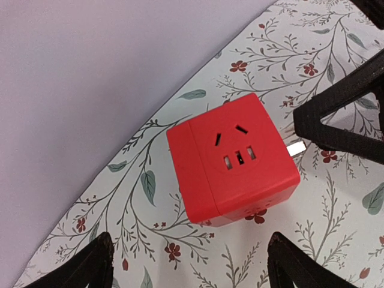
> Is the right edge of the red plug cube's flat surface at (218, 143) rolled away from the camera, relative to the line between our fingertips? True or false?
false
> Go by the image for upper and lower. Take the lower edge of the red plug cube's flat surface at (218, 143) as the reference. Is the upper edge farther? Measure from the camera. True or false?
true
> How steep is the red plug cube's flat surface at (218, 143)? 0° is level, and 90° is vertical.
1 degree
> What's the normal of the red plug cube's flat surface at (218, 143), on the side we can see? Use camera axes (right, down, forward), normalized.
(-0.32, -0.40, -0.86)
